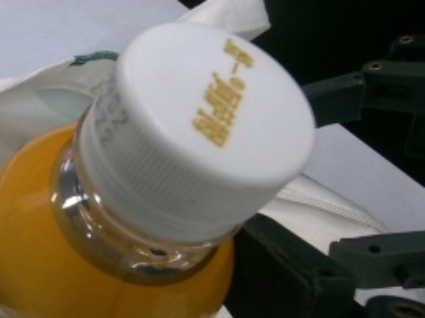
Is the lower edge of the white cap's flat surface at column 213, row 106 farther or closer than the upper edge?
Closer.
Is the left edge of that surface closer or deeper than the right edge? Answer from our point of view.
Closer.
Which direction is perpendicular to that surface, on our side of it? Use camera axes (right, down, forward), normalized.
(0.52, -0.54, -0.66)
